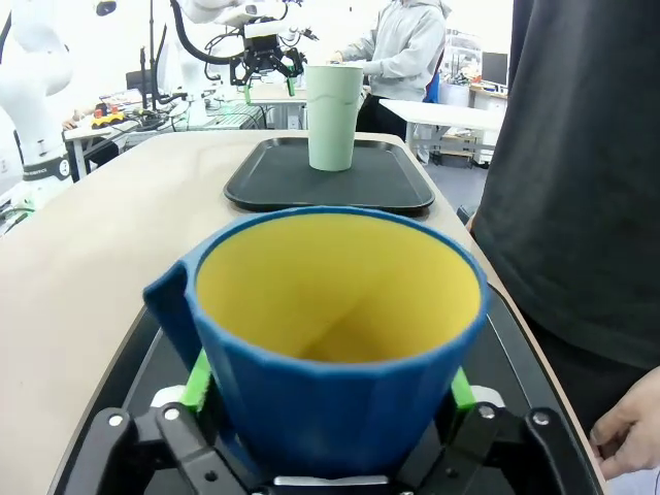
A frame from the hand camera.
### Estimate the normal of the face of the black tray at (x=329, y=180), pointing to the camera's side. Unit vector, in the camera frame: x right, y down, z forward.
[0.03, -0.87, -0.49]

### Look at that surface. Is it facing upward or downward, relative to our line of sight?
upward

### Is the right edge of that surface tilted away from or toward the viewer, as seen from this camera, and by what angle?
6 degrees away from the viewer

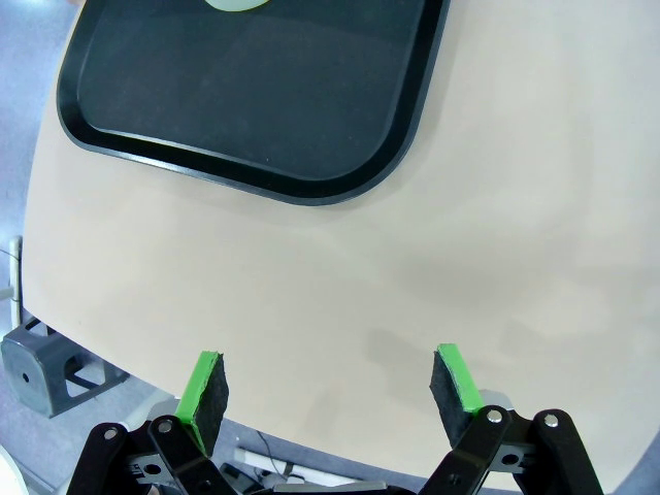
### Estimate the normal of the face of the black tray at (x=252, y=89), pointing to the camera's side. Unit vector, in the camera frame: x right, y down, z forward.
[-0.12, 0.12, -0.99]

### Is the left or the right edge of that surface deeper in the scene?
the left edge

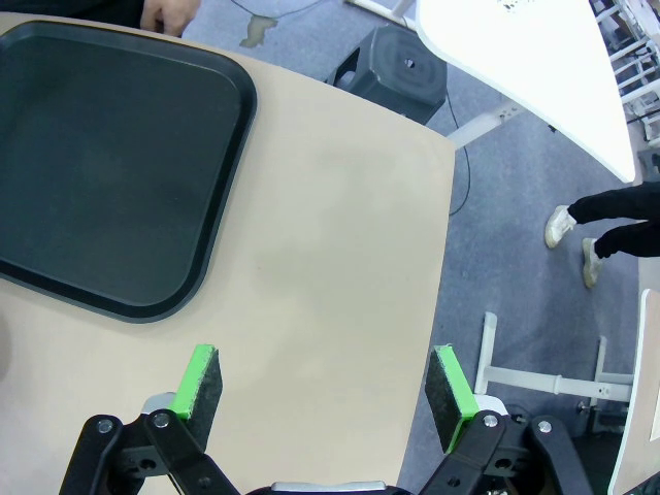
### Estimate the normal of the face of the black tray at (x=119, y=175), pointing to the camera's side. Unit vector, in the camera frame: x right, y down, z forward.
[0.32, -0.16, -0.93]

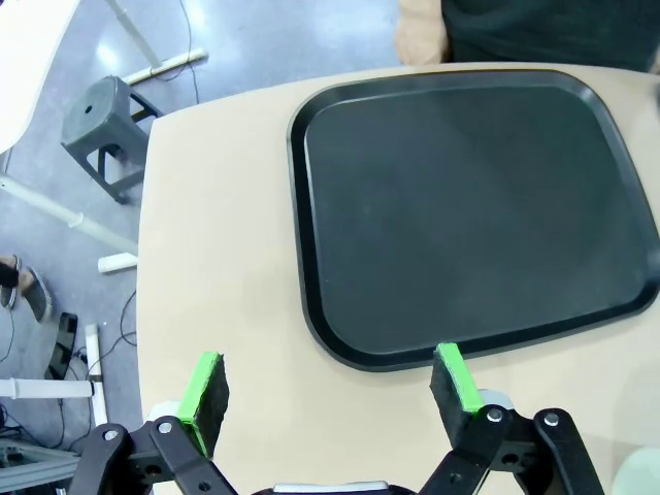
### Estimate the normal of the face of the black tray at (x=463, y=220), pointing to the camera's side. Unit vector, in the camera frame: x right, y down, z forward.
[-0.11, -0.29, -0.95]

